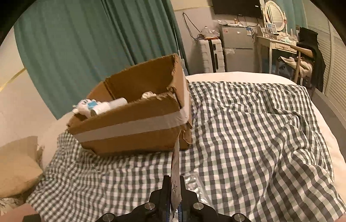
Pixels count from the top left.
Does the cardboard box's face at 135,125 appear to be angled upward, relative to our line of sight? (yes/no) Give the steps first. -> Normal (right, down, forward): x=-0.03, y=0.62, z=-0.78
Result: No
